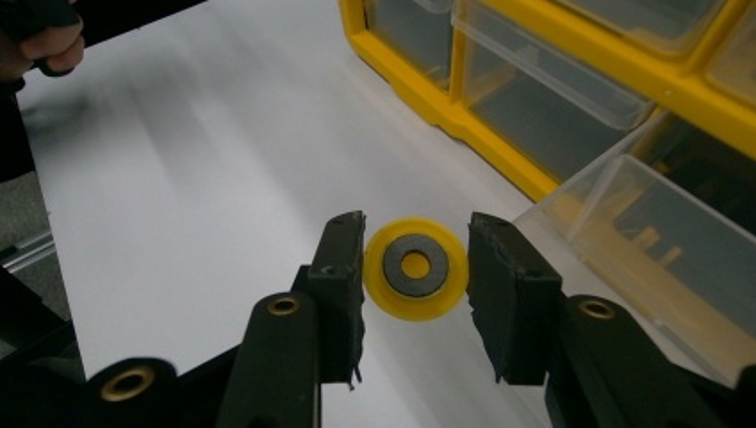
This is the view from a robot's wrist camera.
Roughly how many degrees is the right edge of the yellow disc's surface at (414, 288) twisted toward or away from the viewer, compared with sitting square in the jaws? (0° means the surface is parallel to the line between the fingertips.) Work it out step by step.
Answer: Normal (right, down, forward): [0.02, -0.21, -0.98]
Line between the fingertips: [1.00, 0.01, 0.01]
Result: Away from the viewer by 1 deg
